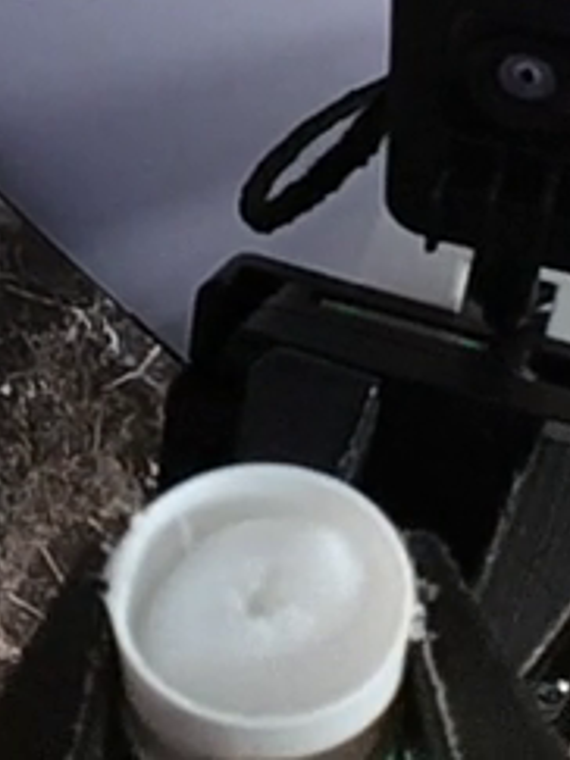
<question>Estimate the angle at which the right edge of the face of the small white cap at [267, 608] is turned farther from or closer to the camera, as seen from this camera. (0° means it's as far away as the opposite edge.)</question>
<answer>Closer by 2 degrees.</answer>
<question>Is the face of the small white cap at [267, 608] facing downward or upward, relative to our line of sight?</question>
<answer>Up.</answer>
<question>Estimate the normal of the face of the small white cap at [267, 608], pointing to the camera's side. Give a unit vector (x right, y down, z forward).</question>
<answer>[-0.02, -0.39, -0.92]</answer>
